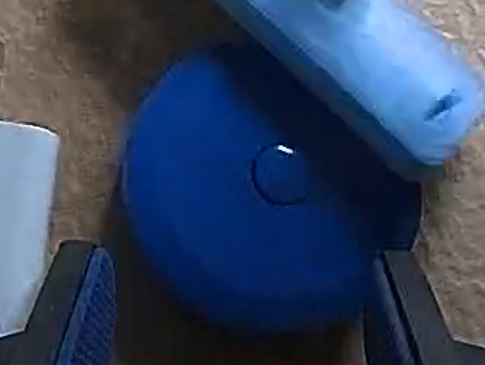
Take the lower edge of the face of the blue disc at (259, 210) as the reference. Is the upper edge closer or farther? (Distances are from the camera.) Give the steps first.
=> Normal (right, down, forward): (0.14, -0.26, -0.95)
Result: Farther.
